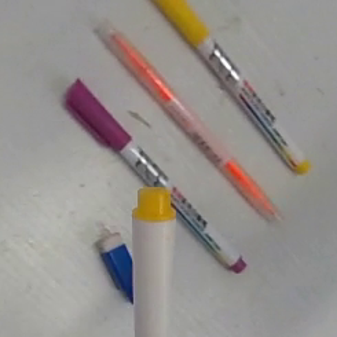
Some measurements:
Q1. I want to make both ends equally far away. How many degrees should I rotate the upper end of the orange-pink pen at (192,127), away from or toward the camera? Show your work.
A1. Ends: upper (100,25); lower (276,220)
Axis, lower to upper (right, down, forward): [-0.70, -0.71, -0.13]
Result: turn it 7° away from the camera

